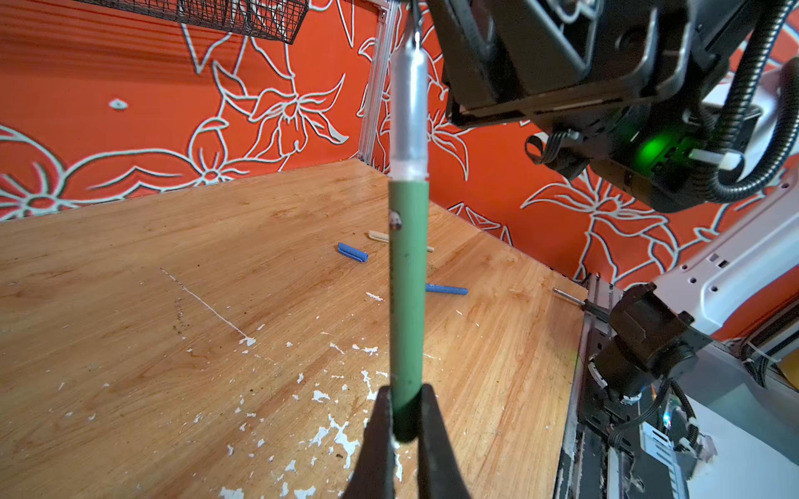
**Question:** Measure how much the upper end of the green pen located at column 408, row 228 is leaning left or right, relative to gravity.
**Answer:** left by 17°

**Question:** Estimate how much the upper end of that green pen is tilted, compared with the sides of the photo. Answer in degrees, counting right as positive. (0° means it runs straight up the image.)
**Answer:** 1

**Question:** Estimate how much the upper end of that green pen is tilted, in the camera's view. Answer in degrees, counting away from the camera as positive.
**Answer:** -9

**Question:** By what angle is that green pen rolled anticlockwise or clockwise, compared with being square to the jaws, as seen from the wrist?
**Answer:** clockwise by 1°

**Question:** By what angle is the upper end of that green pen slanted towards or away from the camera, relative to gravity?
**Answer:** away by 24°

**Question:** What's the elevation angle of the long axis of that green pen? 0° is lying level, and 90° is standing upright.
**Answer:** 62°

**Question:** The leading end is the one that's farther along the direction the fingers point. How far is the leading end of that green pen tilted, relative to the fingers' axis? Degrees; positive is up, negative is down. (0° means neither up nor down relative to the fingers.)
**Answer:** 71

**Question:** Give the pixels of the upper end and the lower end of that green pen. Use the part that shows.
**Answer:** column 411, row 1 and column 406, row 441

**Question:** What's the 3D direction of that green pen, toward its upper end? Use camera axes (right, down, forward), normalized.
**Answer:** [0.01, -0.99, -0.17]

